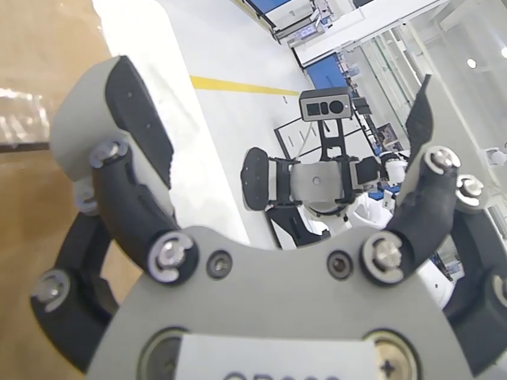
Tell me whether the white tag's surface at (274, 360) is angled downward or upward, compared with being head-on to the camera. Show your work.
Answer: Normal (right, down, forward): [-0.04, -0.54, -0.84]
Result: Up.
